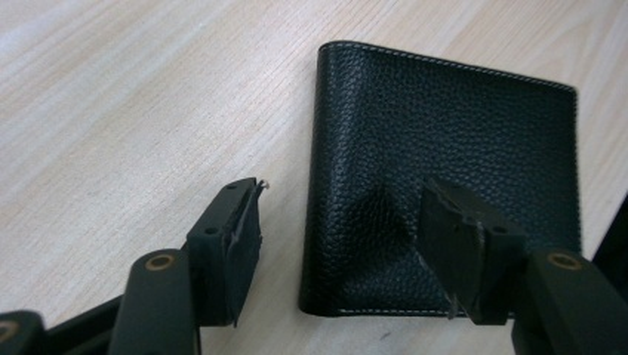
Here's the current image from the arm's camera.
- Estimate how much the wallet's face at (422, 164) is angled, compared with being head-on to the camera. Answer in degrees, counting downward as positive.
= -11
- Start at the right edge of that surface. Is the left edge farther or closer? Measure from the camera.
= closer
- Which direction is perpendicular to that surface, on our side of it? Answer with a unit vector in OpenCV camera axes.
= [0.19, -0.13, -0.97]
